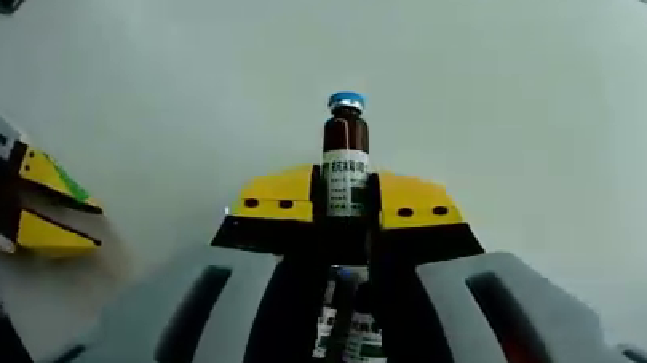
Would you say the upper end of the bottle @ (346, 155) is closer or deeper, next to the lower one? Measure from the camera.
deeper
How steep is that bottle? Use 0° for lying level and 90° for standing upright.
2 deg
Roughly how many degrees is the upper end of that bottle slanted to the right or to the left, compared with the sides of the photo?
0 deg
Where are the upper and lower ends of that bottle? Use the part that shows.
(346, 91) and (346, 218)
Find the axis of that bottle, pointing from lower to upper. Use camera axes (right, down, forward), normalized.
x=0.05, y=-0.92, z=0.38
